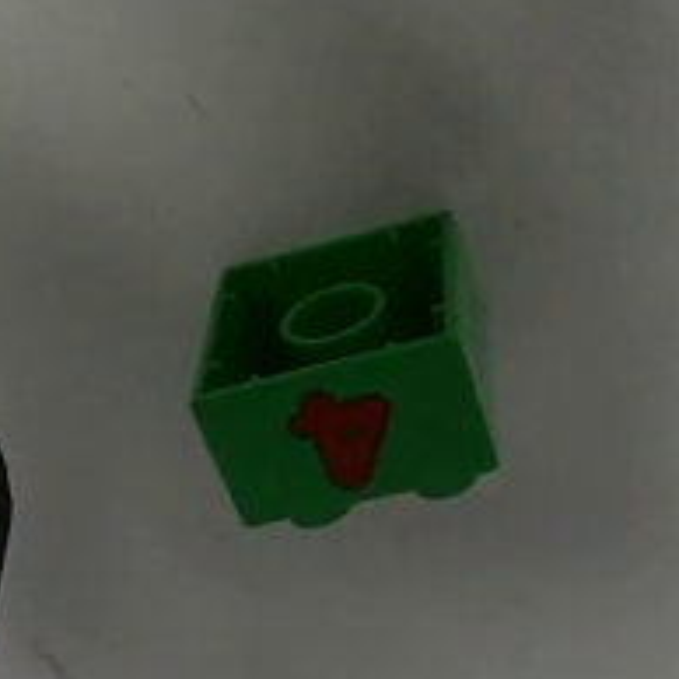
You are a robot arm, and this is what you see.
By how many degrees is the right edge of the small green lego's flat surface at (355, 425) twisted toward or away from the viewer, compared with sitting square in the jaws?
2 degrees away.

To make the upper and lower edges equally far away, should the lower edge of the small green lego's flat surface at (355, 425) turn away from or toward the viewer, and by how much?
Turn it 34 degrees toward the viewer.

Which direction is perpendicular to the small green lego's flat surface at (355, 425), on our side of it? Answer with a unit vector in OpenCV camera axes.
[-0.02, 0.51, -0.86]

